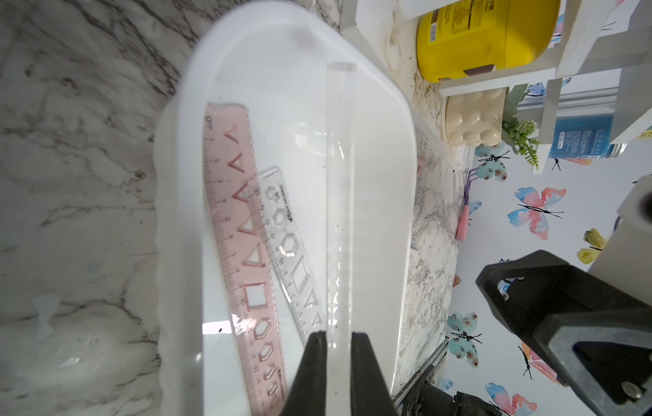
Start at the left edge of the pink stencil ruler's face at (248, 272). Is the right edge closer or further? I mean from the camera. further
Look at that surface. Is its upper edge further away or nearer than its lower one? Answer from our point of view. nearer
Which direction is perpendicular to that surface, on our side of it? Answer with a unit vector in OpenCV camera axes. (0.75, 0.11, -0.65)
